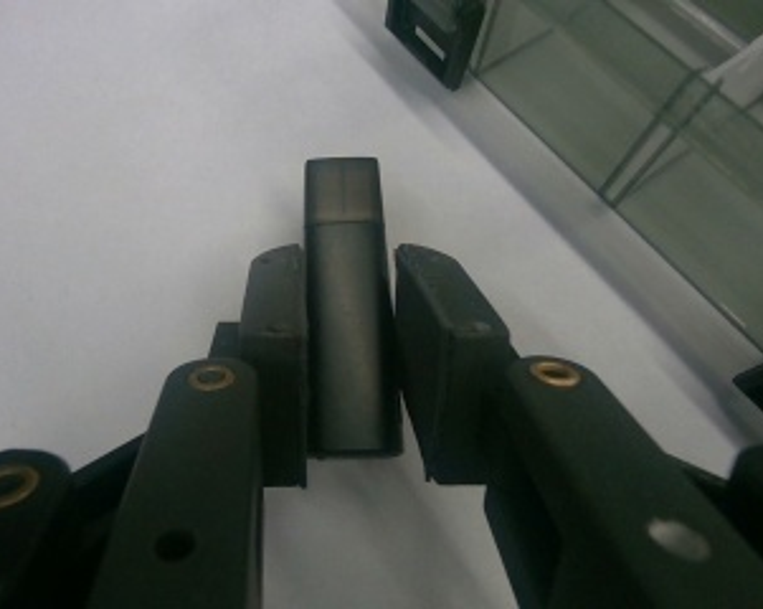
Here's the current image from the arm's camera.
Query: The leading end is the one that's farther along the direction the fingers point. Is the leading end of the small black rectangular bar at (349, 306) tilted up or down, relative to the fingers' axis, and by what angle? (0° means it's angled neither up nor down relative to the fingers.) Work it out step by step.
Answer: Ends: upper (341, 156); lower (358, 456)
Axis, lower to upper (right, down, forward): x=-0.07, y=-0.94, z=0.35
Fingers: x=-0.12, y=-0.31, z=0.94
Result: up by 51 degrees
